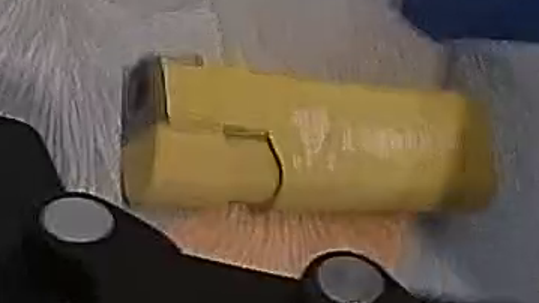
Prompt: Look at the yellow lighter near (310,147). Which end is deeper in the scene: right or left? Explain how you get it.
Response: Ends: right (499,157); left (119,128)
Axis, left to right (right, down, forward): (0.82, 0.10, 0.56)
Result: the right end

